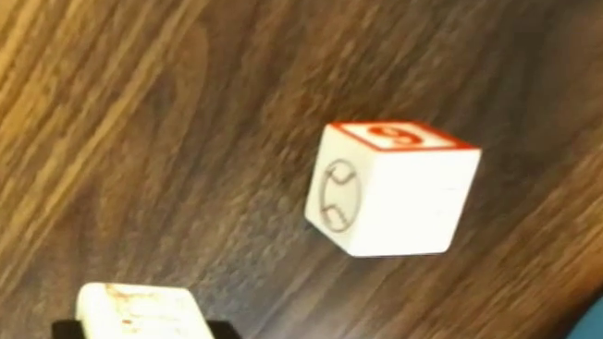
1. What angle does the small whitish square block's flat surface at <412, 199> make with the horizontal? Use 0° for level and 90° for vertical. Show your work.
Normal (right, down, forward): x=0.42, y=0.34, z=-0.84
Up: x=0.46, y=0.34, z=-0.82
Result: 2°
